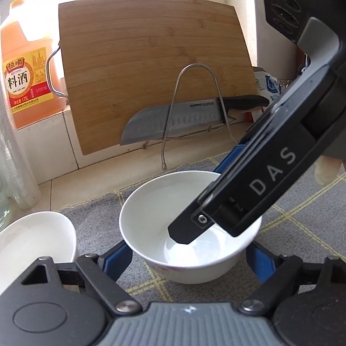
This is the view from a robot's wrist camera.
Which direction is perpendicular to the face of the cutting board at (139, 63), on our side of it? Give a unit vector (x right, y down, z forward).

(0.45, 0.10, -0.89)

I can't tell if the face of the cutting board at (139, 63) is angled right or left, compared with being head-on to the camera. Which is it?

Right.

